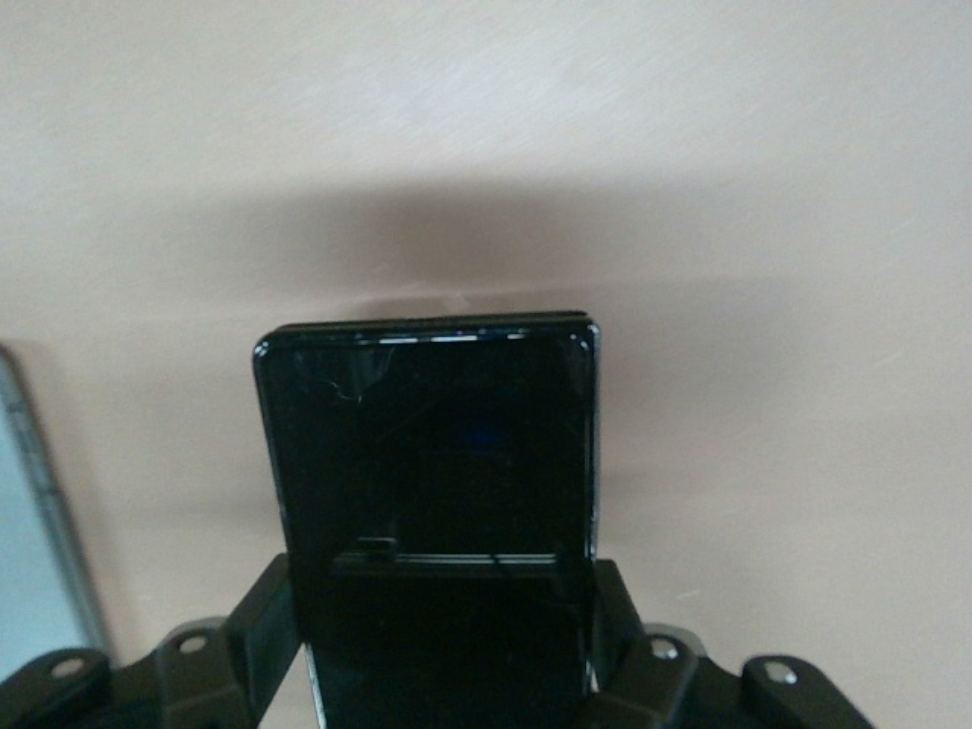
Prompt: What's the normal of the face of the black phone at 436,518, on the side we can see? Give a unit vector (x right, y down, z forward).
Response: [-0.04, 0.27, -0.96]

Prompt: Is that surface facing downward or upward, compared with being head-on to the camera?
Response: downward

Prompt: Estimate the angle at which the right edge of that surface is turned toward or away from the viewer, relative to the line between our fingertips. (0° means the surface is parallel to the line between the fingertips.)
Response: toward the viewer by 2 degrees

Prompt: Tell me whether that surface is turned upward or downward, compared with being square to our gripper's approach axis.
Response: downward

